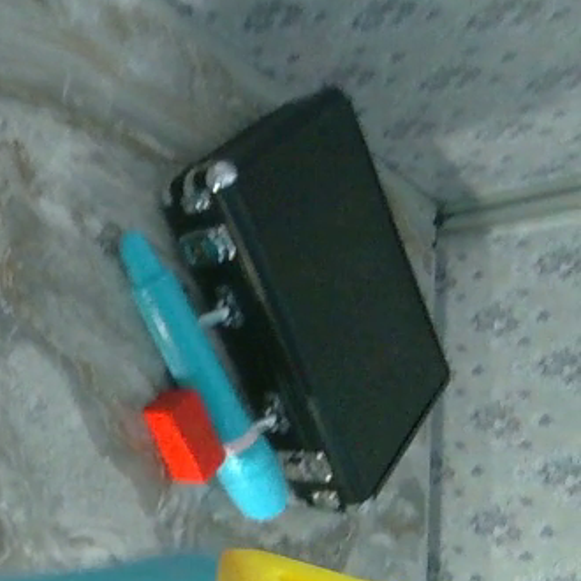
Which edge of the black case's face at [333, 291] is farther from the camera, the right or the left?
right

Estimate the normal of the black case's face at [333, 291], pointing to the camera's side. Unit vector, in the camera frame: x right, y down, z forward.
(0.83, -0.13, -0.55)

